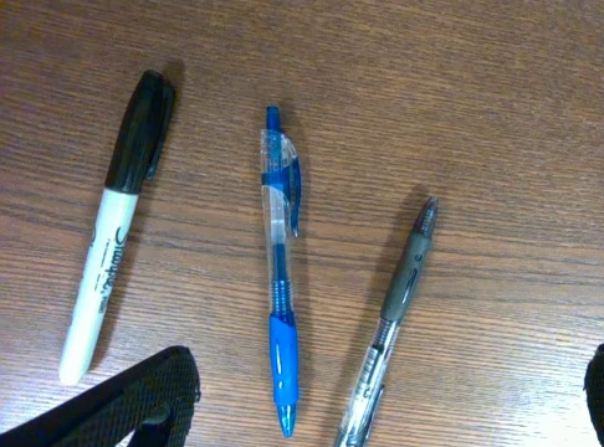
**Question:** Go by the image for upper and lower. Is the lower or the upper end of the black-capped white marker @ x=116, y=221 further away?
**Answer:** lower

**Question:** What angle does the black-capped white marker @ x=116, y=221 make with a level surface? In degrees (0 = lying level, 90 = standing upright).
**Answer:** 1 degree

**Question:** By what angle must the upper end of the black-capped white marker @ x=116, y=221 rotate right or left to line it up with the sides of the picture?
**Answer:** turn it 17 degrees left

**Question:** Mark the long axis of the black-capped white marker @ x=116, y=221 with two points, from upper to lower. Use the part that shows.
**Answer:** x=161, y=74 and x=66, y=384

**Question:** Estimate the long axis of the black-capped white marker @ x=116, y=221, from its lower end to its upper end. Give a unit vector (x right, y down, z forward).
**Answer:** [0.31, -0.94, -0.12]

